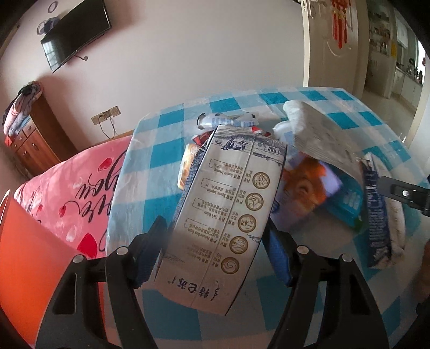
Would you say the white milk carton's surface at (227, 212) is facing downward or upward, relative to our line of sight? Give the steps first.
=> Normal (right, down, forward): x=-0.11, y=-0.36, z=-0.93
Result: Upward.
